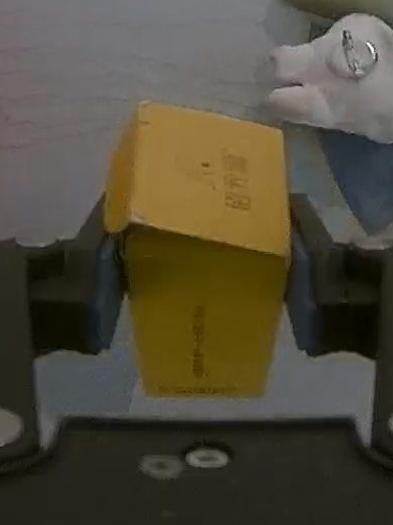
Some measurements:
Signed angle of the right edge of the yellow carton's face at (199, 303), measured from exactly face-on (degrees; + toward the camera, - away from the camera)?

3

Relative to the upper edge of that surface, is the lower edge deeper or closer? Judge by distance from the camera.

Deeper

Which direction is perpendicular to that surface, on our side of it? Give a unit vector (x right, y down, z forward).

x=-0.03, y=0.77, z=-0.63

